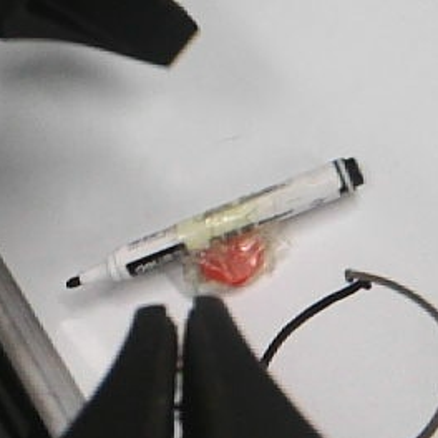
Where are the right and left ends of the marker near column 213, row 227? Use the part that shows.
column 359, row 169 and column 67, row 285
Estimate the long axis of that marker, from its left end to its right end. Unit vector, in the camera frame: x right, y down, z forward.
[0.92, -0.37, -0.14]
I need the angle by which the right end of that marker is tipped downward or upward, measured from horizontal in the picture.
22 deg up.
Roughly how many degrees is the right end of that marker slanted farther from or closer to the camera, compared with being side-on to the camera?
9 deg closer.
